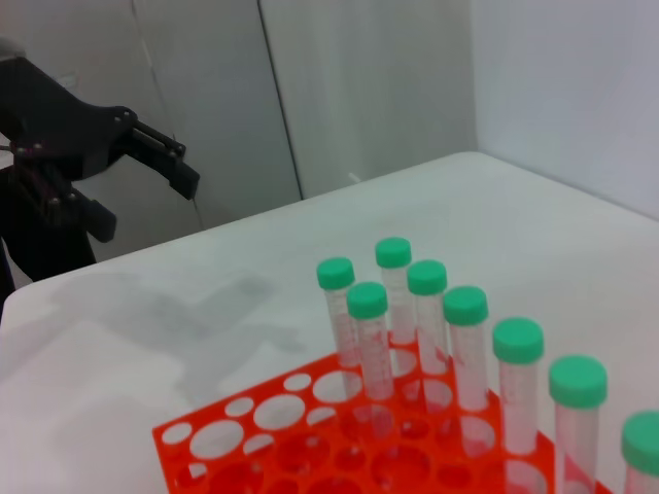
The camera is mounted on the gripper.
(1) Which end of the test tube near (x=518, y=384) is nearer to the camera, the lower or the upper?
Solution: The upper end
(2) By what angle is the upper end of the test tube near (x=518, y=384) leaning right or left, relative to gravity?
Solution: Right by 2°
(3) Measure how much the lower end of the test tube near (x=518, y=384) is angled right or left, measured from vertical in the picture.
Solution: 0°
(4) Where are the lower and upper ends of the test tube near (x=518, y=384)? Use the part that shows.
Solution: (x=518, y=454) and (x=519, y=318)
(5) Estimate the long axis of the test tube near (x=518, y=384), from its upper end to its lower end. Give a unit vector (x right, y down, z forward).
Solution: x=0.15, y=0.84, z=0.52
